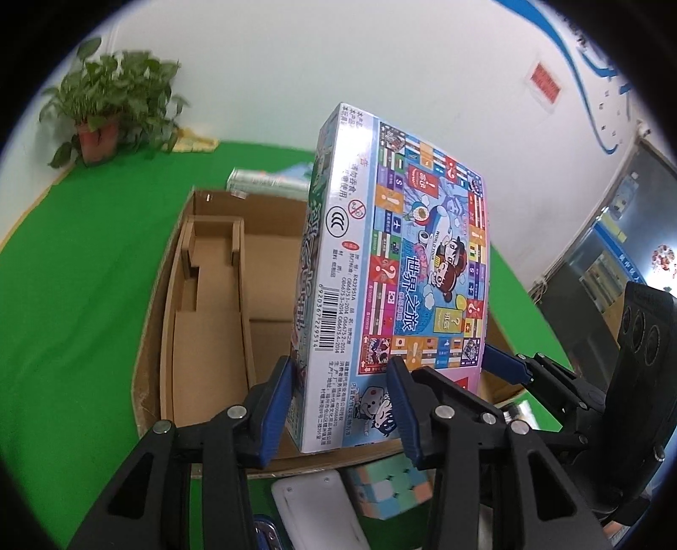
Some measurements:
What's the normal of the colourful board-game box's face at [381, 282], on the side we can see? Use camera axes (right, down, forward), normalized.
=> x=0.41, y=-0.08, z=-0.91
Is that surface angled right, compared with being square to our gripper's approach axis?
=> yes
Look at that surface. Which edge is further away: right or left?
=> right
